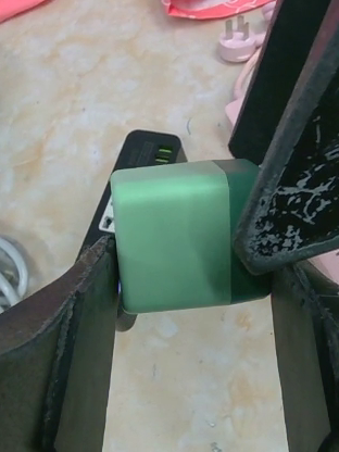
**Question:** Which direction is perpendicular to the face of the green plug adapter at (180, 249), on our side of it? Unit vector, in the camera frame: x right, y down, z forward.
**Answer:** x=0.08, y=0.36, z=-0.93

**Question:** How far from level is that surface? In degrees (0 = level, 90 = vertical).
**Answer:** 49°

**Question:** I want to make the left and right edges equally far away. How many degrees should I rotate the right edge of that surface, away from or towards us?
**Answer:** turn it 7° towards us

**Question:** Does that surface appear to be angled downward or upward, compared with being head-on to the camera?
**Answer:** down

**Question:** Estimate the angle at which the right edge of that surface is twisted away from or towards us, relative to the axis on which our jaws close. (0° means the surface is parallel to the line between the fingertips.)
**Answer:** 8° away

